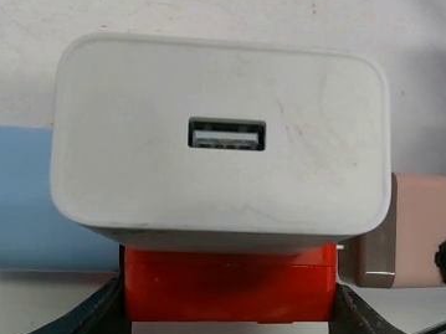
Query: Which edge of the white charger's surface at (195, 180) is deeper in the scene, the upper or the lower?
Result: upper
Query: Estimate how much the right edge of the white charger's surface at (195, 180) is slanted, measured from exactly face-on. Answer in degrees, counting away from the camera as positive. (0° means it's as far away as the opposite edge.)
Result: 1
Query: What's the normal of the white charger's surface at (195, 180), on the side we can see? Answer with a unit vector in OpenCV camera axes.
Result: (0.07, -0.20, -0.98)
